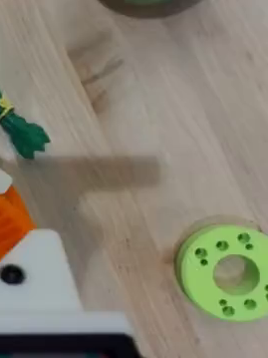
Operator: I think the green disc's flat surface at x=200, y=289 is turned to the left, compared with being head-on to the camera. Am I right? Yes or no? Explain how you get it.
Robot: Normal (right, down, forward): (0.26, 0.03, -0.97)
Result: no
